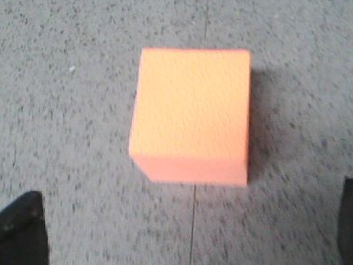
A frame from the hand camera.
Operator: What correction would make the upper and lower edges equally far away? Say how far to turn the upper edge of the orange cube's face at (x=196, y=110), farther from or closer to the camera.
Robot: turn it 22° closer to the camera
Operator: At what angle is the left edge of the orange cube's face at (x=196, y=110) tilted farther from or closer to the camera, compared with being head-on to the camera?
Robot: 7° farther
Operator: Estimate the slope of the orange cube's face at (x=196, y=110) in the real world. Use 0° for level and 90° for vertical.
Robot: 0°
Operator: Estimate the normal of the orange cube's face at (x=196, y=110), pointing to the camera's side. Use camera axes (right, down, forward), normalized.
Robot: x=-0.15, y=-0.33, z=-0.93
